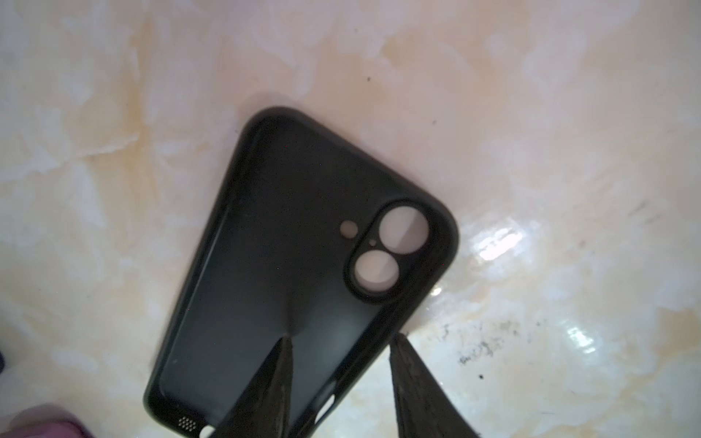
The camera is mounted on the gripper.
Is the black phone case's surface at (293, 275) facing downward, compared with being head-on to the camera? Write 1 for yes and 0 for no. 1
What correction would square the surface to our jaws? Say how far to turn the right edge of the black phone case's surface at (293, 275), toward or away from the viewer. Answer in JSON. {"turn": "away", "degrees": 7}
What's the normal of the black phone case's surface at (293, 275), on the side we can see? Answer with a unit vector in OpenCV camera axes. (-0.07, 0.34, -0.94)
